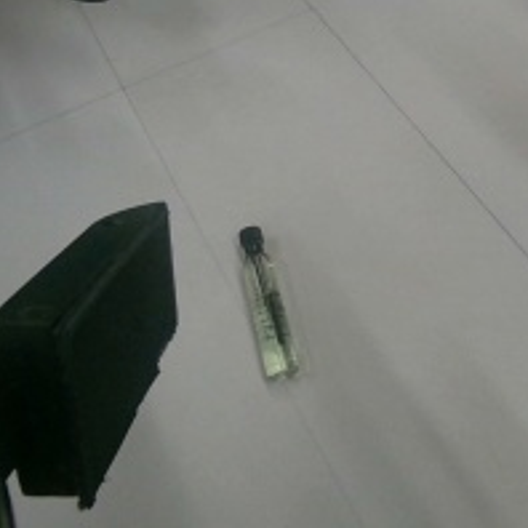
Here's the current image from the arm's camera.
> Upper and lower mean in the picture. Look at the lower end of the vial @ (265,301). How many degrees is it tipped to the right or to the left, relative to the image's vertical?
13 degrees to the right
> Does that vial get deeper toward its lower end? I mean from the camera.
no
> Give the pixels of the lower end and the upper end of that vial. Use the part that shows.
(282,378) and (248,227)
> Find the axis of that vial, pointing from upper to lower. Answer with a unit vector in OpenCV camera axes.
x=0.21, y=0.88, z=-0.42
